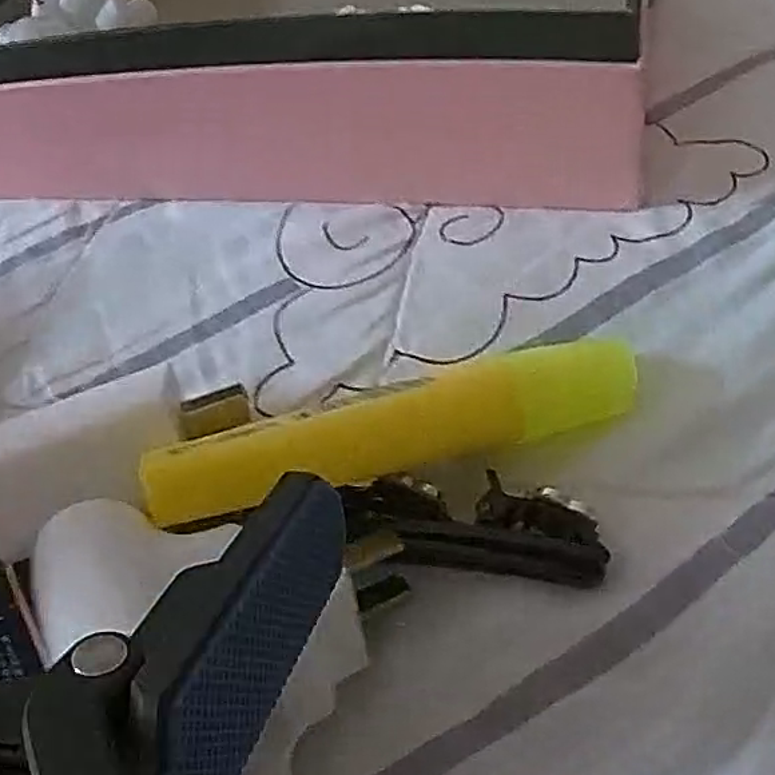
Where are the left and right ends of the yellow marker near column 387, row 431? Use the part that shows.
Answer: column 139, row 489 and column 636, row 366
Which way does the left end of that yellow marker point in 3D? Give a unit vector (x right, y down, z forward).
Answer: [-0.94, 0.22, -0.24]
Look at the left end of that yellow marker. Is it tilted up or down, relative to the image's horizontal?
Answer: Down.
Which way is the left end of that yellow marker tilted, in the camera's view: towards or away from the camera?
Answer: Towards.
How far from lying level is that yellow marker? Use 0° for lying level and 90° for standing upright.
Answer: 13 degrees.
